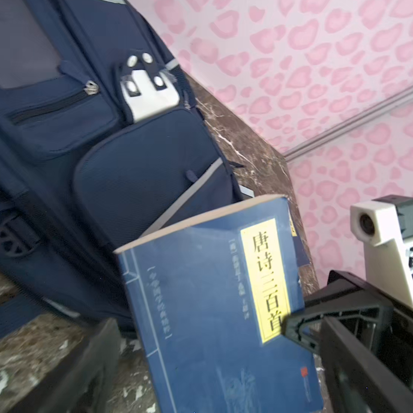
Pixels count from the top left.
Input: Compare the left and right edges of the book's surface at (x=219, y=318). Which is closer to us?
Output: left
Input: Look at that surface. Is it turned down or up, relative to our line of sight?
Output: down
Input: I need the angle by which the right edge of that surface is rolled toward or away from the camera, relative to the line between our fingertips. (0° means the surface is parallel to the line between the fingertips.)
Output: 16° away
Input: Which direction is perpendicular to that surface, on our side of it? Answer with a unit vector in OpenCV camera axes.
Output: (0.25, 0.13, -0.96)
